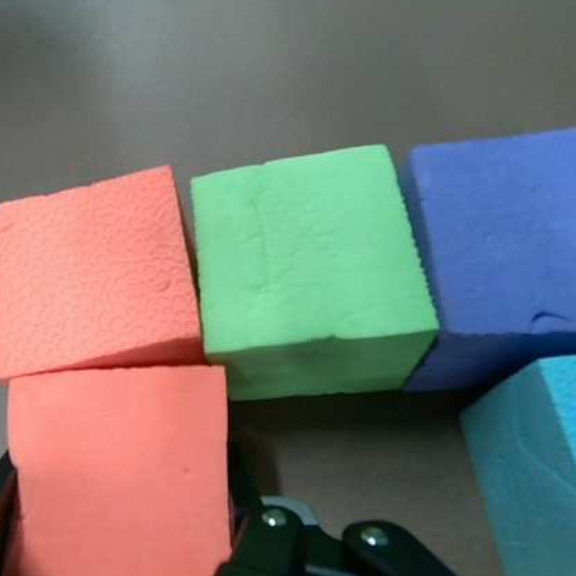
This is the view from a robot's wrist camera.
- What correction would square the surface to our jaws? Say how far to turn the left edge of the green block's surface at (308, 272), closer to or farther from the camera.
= turn it closer to the camera by 11 degrees
